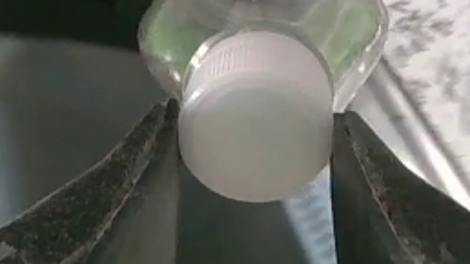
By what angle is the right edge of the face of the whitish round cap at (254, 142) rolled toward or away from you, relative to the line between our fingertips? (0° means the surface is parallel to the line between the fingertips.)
2 deg away.
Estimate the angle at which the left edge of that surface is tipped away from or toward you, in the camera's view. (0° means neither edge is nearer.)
1 deg toward.
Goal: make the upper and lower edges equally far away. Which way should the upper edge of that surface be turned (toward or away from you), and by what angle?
Turn it 31 deg away from me.
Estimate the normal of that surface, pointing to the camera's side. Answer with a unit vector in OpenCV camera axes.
[-0.01, 0.50, -0.86]
